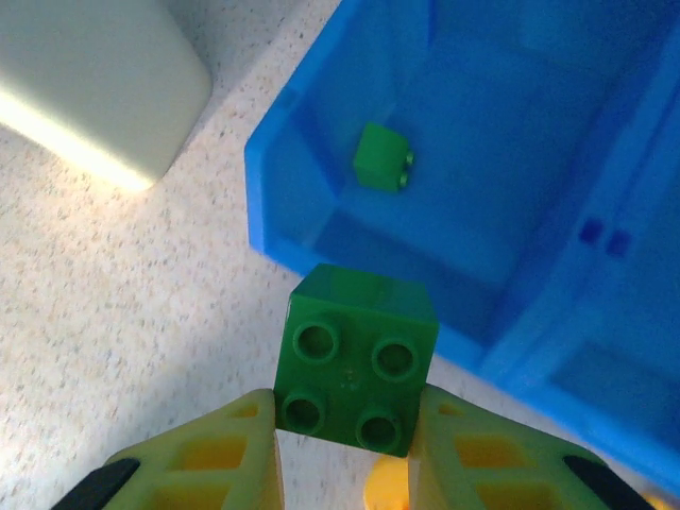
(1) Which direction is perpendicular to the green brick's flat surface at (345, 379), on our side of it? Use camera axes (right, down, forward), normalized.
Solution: (-0.08, 0.09, -0.99)
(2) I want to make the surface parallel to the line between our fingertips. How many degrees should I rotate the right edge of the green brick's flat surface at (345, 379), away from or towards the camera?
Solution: turn it 4 degrees away from the camera
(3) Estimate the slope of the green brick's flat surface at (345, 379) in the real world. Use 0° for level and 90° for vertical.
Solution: 21 degrees
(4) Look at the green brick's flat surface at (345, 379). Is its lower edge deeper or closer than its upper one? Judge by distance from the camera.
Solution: deeper
